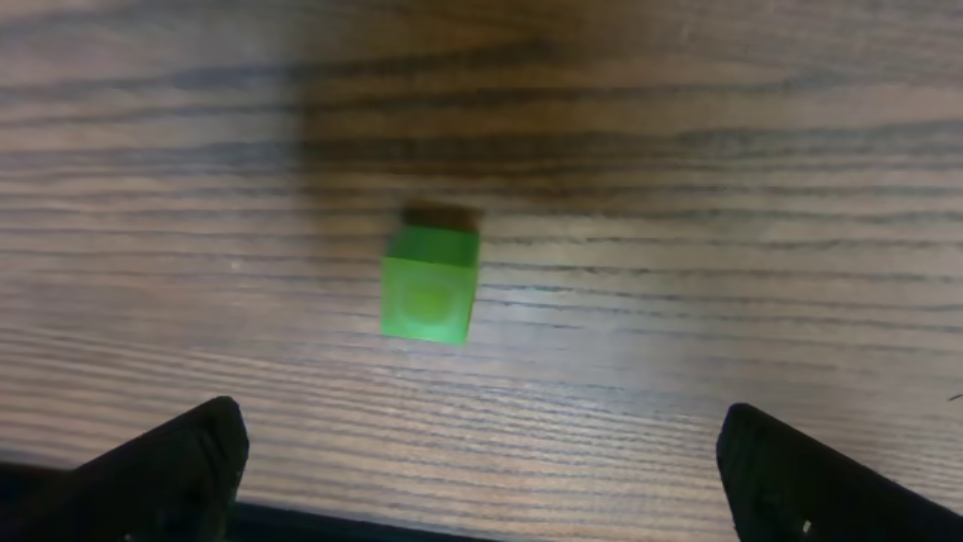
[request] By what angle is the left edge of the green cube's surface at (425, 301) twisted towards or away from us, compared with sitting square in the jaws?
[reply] away by 2 deg
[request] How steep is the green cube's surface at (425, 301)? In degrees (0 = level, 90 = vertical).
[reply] 5 deg
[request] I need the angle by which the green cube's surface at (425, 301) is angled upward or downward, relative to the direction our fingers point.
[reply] up by 7 deg
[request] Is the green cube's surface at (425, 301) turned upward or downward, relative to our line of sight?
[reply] down
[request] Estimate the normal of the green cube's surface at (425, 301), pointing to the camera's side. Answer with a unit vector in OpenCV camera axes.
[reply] x=-0.05, y=0.35, z=-0.94
